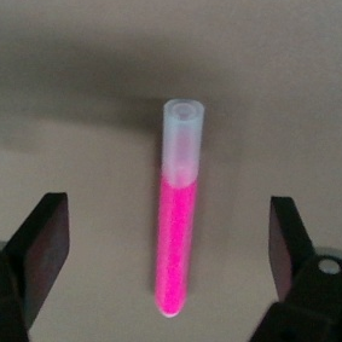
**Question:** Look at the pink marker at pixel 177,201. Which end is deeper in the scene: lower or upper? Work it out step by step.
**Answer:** Ends: upper 185,99; lower 168,316
Axis, lower to upper (right, down, forward): [0.04, -0.72, -0.70]
Result: The lower end

